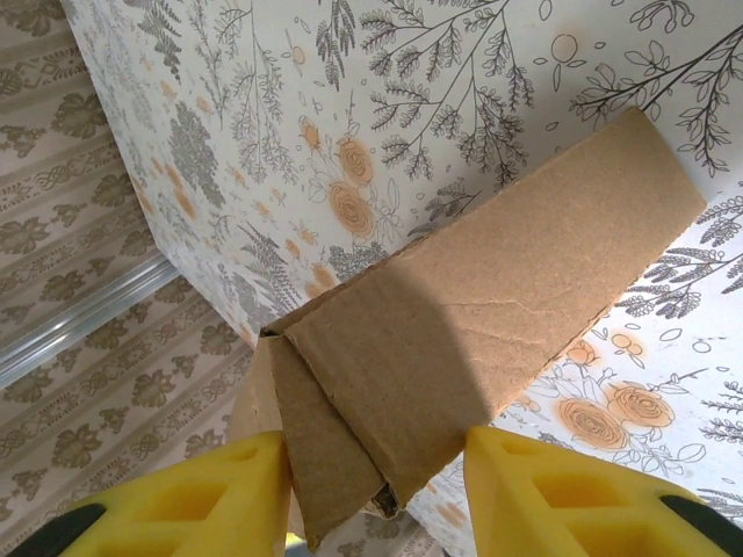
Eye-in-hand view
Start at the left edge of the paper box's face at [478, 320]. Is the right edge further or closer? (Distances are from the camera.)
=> Further.
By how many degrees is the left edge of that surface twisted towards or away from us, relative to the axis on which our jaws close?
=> 19 degrees towards.
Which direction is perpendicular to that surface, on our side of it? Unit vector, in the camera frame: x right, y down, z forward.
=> (0.31, -0.26, -0.91)
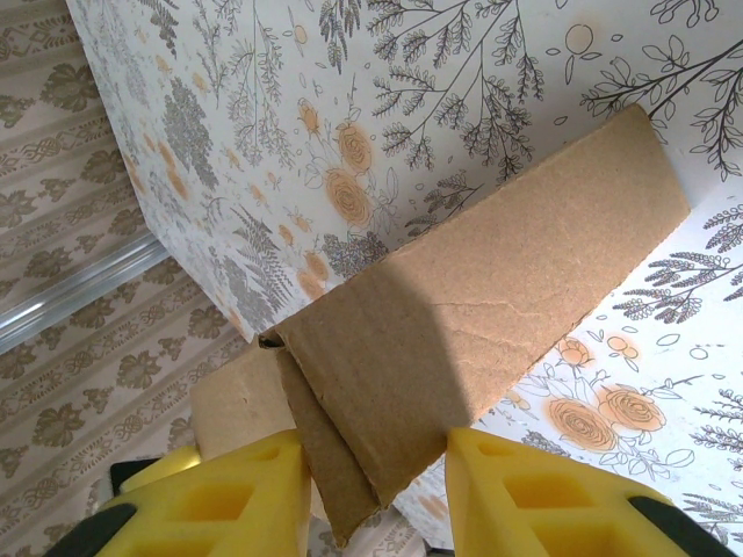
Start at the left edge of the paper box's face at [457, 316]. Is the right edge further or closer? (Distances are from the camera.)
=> Further.
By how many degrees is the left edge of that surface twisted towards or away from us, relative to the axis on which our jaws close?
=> 24 degrees towards.
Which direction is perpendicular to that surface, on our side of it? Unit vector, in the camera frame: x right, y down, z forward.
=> (0.40, -0.19, -0.90)
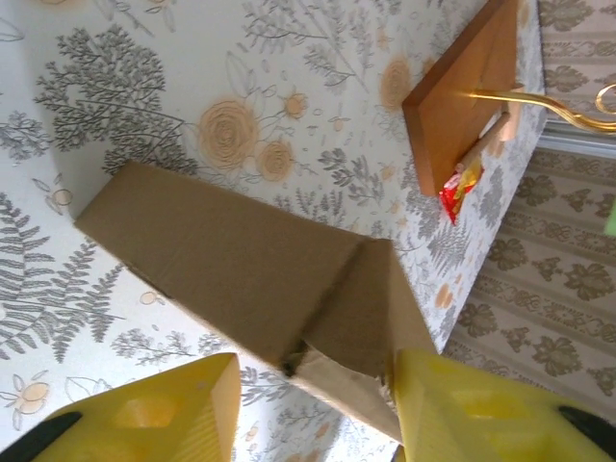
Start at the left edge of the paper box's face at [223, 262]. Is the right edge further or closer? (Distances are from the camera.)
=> Closer.
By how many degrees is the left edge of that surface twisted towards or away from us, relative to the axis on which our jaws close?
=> 23 degrees away.
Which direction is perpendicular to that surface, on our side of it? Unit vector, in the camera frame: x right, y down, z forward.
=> (-0.42, -0.52, -0.74)
